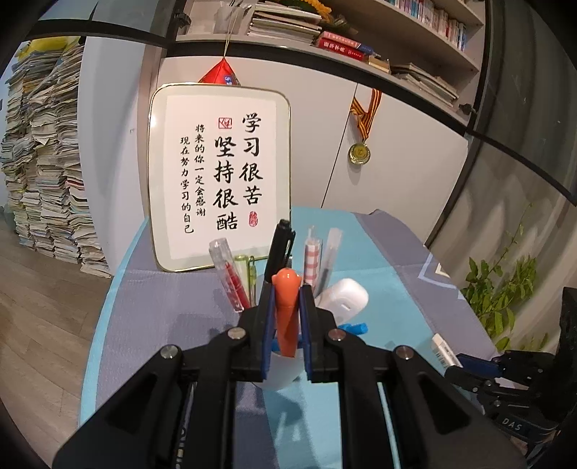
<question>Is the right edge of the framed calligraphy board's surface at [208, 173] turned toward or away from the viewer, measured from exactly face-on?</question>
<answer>away</answer>
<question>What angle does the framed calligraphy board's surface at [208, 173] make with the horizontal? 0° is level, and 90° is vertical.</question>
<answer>64 degrees</answer>
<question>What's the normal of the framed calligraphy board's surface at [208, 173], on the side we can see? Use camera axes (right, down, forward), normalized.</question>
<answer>(0.48, 0.20, -0.85)</answer>
